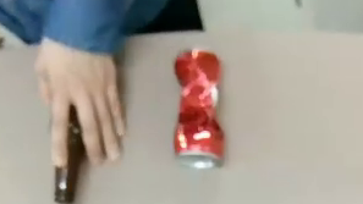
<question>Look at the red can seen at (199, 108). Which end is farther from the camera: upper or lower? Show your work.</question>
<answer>Ends: upper (198, 49); lower (199, 168)
Axis, lower to upper (right, down, forward): (0.01, -0.90, 0.43)
Result: The upper end</answer>
